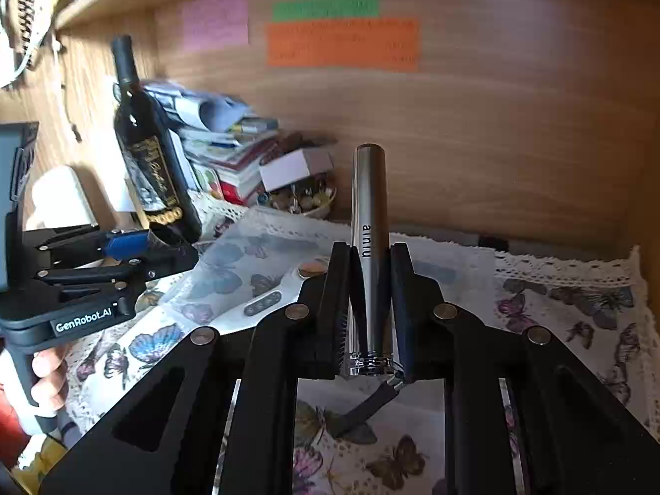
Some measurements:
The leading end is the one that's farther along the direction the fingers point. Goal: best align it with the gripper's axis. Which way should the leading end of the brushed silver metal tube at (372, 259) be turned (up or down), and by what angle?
Turn it down by 40 degrees.
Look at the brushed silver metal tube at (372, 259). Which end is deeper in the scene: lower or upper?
The upper end.
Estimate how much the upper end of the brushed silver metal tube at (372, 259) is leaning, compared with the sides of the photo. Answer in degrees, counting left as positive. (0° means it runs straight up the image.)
3
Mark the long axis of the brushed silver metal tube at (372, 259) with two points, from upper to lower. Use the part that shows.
(367, 143) and (378, 374)
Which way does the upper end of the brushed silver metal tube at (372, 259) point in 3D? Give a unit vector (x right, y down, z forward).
x=0.02, y=-0.93, z=0.38
